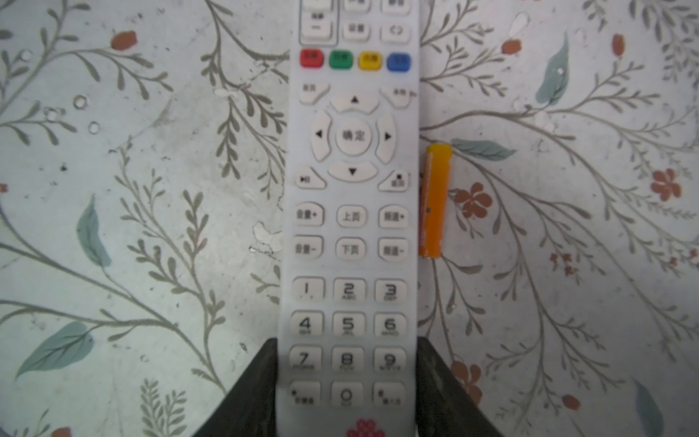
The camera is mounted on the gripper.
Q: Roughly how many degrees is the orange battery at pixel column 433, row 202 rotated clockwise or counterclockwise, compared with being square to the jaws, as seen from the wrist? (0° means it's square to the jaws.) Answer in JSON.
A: {"direction": "CW", "degrees": 9}
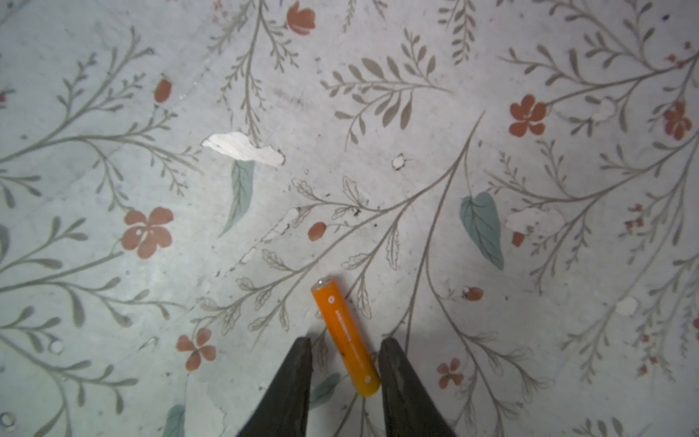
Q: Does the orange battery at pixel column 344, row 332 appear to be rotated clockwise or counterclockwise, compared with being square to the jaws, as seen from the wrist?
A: CCW
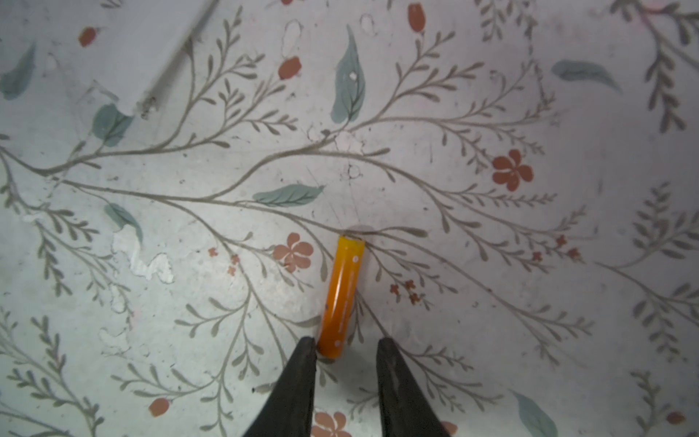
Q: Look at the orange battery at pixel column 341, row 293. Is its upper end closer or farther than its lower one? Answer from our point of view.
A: closer
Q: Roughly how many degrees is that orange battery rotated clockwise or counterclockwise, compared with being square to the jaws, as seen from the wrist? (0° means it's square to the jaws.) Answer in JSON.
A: {"direction": "CW", "degrees": 12}
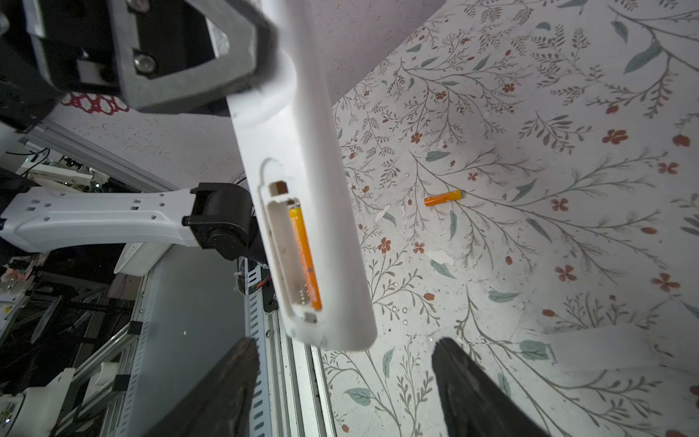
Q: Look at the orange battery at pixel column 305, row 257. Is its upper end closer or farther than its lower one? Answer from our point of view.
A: closer
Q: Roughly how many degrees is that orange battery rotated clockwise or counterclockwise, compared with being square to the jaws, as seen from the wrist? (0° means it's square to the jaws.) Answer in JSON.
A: {"direction": "CCW", "degrees": 11}
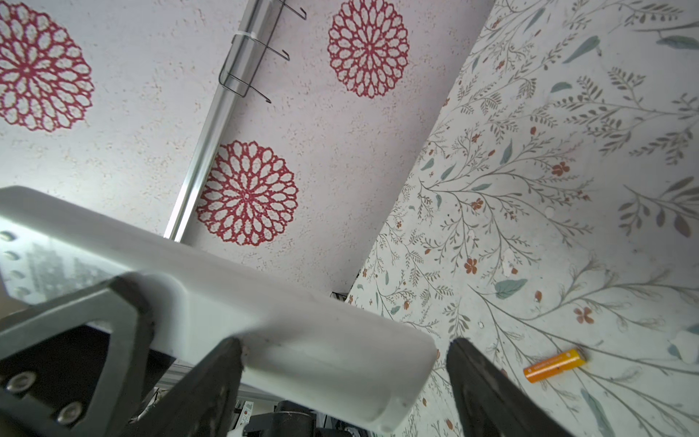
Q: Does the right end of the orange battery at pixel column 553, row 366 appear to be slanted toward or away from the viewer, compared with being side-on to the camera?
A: toward
